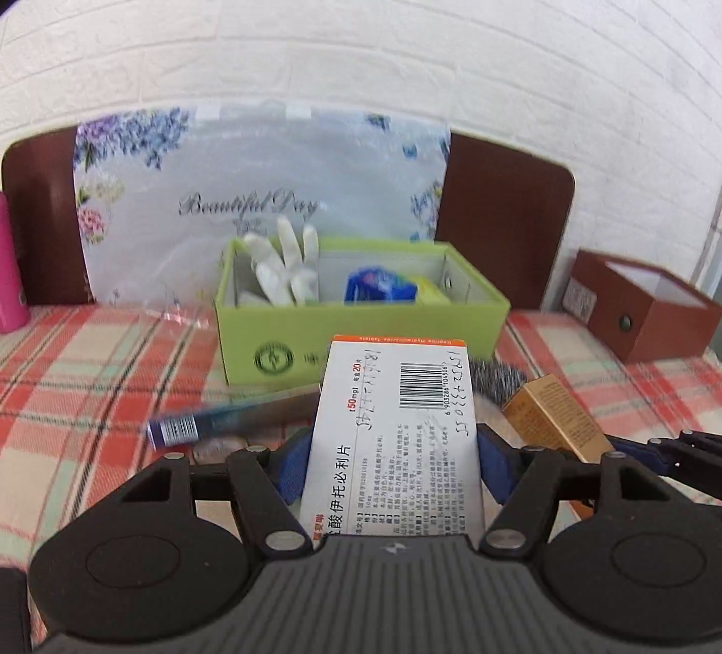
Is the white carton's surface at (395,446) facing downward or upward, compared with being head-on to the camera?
Up

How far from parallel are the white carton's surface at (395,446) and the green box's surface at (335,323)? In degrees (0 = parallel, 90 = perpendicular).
82°

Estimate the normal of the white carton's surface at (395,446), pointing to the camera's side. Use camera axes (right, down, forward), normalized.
(-0.03, -0.72, -0.69)

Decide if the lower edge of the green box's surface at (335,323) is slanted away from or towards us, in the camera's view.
Away

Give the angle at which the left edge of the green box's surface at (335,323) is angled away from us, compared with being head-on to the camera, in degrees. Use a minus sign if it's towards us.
-11

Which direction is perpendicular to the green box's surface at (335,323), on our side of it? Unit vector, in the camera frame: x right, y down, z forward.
(0.21, 0.56, -0.80)

